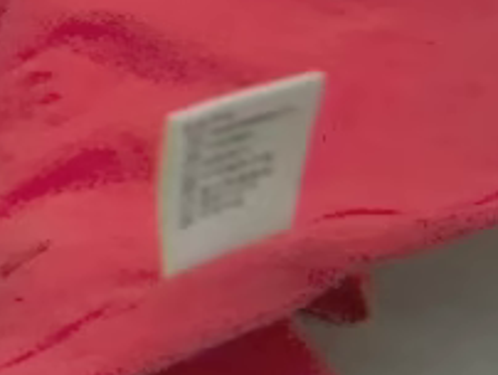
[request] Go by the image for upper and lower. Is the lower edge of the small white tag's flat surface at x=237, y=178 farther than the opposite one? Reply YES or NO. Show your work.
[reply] Normal (right, down, forward): [0.59, -0.42, -0.69]
Result: NO
